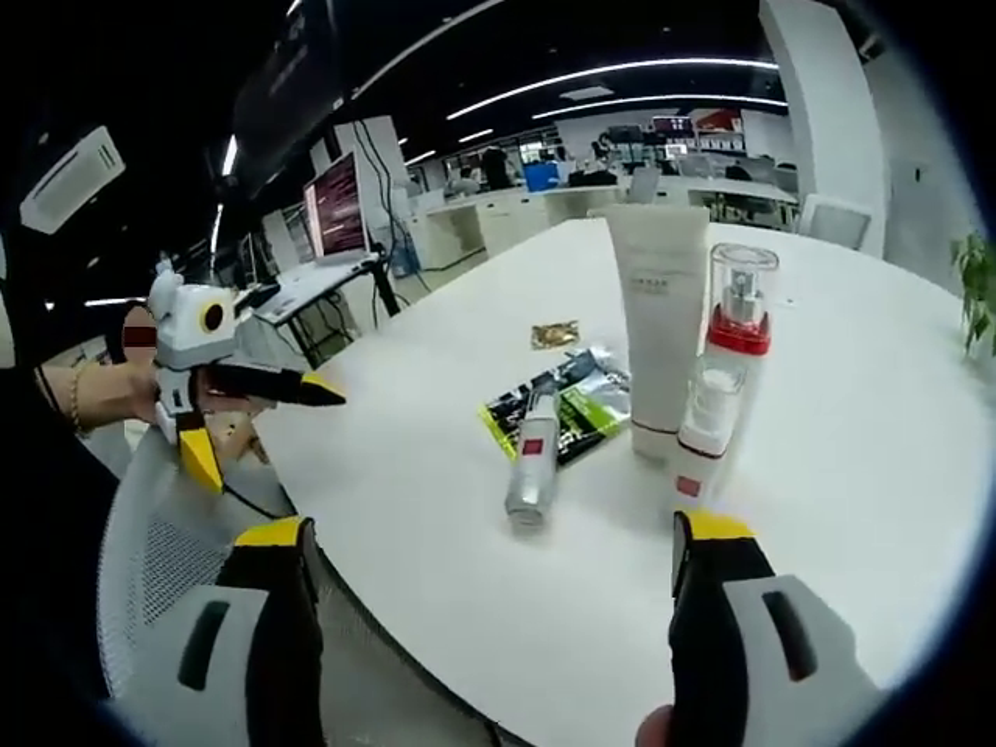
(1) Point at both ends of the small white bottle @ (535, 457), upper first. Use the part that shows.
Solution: (543, 386) and (526, 526)
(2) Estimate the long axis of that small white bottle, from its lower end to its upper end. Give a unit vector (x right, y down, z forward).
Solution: [0.17, -0.62, 0.77]
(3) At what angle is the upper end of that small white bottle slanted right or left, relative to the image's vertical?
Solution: 7 degrees right
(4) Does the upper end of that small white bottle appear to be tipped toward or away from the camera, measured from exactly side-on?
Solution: away
